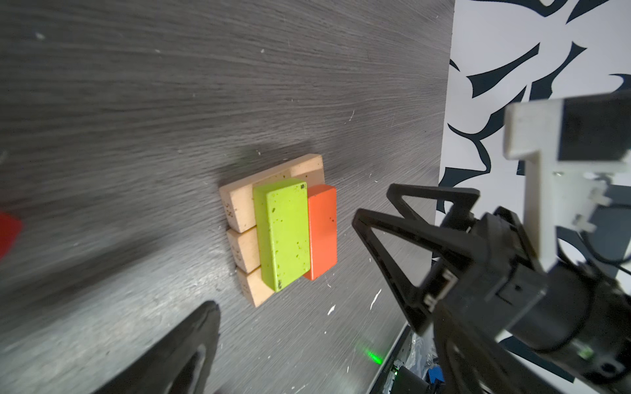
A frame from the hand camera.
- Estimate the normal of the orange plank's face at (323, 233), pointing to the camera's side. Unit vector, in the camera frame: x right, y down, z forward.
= x=0.72, y=0.19, z=-0.67
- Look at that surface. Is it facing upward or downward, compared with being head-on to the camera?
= Down.
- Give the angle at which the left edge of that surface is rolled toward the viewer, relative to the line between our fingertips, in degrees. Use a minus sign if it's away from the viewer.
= 47
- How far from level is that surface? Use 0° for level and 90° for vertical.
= 0°.
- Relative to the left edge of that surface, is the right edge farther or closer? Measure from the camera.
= Farther.
